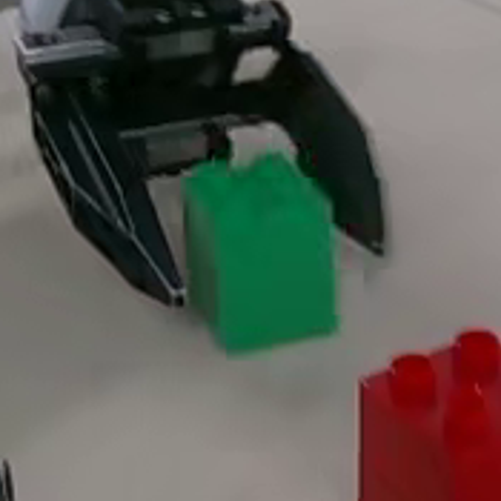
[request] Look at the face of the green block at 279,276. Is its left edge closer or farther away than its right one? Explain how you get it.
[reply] Normal (right, down, forward): x=0.33, y=0.41, z=-0.85
Result: closer
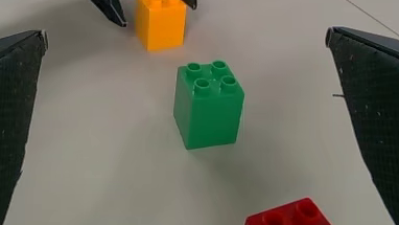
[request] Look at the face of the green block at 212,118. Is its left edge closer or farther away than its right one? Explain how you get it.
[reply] Normal (right, down, forward): x=0.28, y=0.59, z=-0.76
Result: closer
